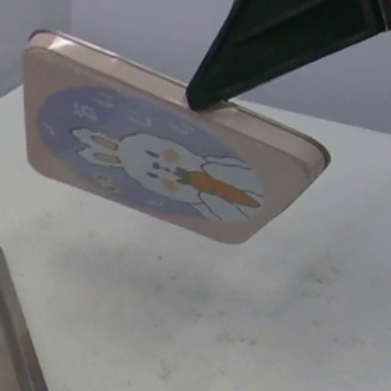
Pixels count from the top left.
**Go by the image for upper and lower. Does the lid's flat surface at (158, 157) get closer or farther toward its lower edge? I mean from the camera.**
Farther.

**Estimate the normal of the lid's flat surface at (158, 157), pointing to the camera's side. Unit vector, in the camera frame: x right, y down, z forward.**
(-0.31, 0.75, -0.58)

